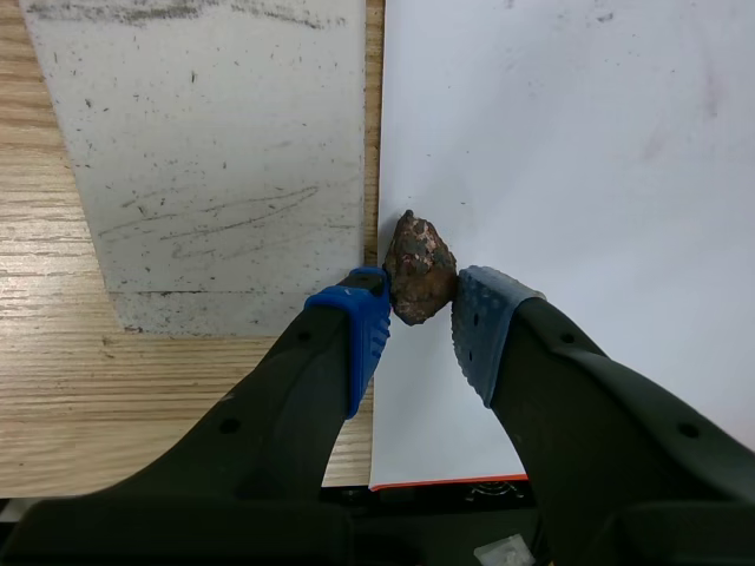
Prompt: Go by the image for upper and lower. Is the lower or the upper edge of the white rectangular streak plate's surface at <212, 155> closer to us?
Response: the upper edge

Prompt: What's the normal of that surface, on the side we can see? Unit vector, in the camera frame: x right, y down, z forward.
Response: x=0.06, y=0.50, z=-0.86

